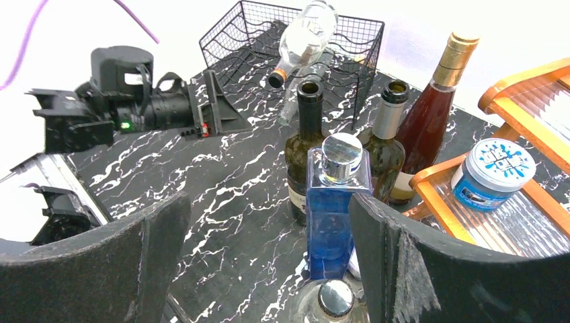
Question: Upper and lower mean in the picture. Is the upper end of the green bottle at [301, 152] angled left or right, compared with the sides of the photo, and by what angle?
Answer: 9° right.

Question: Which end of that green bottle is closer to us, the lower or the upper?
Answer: Upper.

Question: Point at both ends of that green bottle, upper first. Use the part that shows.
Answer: [313, 80] and [290, 223]

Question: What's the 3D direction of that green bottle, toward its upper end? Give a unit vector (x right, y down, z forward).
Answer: [0.07, -0.68, -0.73]

